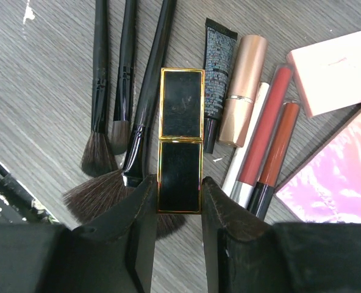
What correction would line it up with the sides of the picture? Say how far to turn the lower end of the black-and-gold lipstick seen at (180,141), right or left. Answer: turn it right by 1°
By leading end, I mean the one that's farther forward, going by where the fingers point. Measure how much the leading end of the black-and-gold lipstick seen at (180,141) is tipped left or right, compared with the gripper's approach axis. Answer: right by 1°
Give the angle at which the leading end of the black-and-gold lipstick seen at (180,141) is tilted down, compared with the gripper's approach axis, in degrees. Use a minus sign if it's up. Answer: -35
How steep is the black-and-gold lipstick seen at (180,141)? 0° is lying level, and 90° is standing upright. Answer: 0°
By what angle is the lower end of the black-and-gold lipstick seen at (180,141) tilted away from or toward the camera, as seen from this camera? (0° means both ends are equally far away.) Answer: toward the camera by 7°
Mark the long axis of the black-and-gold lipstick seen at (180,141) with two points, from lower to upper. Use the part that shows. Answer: (179,213) and (181,68)
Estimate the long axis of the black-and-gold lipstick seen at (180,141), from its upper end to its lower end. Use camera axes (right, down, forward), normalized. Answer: x=-0.02, y=1.00, z=-0.10
